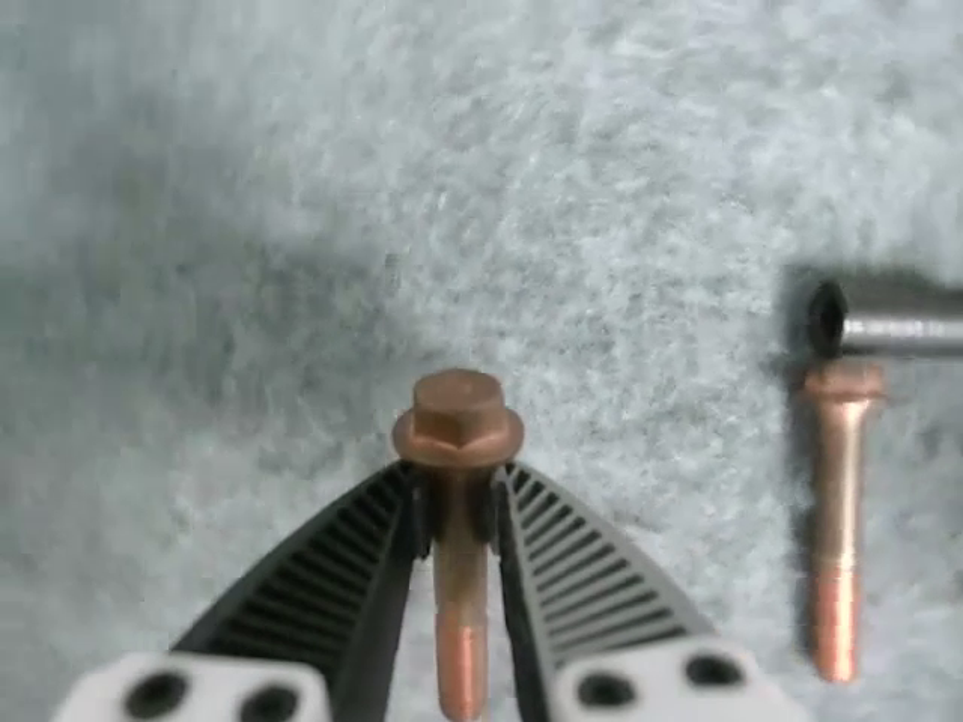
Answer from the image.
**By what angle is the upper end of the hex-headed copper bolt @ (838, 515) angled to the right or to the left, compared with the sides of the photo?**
Right by 1 deg

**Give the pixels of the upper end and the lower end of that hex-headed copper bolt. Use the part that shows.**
(841, 361) and (834, 682)

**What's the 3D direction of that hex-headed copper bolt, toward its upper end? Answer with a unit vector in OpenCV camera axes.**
[-0.01, -1.00, -0.05]

